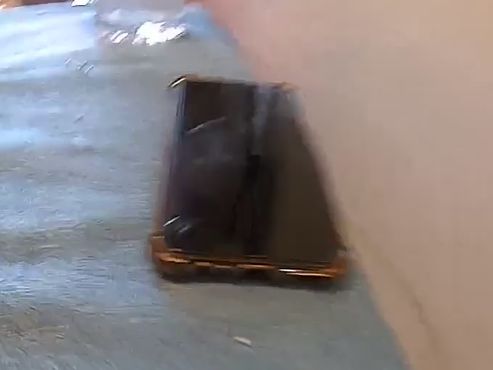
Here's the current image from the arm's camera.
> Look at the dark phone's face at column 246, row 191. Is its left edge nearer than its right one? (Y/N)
Y
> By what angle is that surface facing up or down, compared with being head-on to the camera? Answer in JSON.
{"direction": "up", "degrees": 52}
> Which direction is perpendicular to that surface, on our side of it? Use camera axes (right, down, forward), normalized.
(0.13, -0.79, -0.60)
